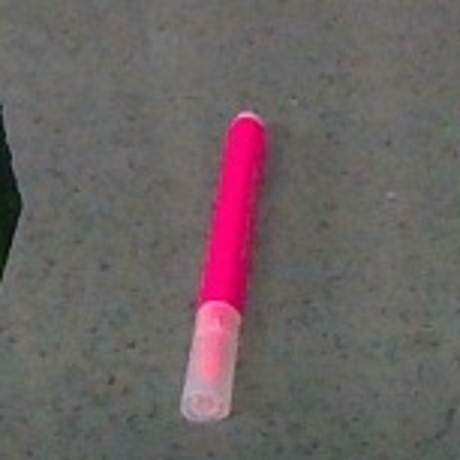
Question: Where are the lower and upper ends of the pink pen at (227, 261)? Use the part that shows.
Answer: (203, 421) and (250, 113)

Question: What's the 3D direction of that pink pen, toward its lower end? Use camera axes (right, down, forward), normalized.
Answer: x=-0.10, y=0.73, z=-0.67

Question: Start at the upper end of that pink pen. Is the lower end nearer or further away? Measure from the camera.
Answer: nearer

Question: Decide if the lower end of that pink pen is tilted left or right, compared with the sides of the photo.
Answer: left

